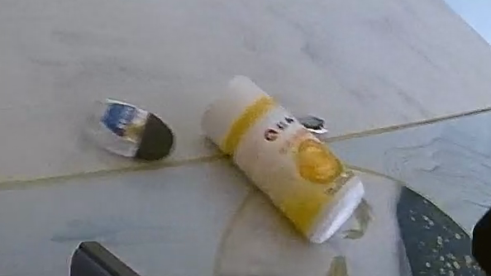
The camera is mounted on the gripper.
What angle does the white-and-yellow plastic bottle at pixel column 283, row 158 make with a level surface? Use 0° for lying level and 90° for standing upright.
1°
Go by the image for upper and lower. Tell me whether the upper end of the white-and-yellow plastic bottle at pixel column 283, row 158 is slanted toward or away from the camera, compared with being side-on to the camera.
away
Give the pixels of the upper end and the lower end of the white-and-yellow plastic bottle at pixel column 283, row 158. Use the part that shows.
column 219, row 94 and column 344, row 224
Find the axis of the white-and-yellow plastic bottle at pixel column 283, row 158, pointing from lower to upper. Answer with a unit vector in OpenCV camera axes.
[-0.68, -0.65, 0.33]
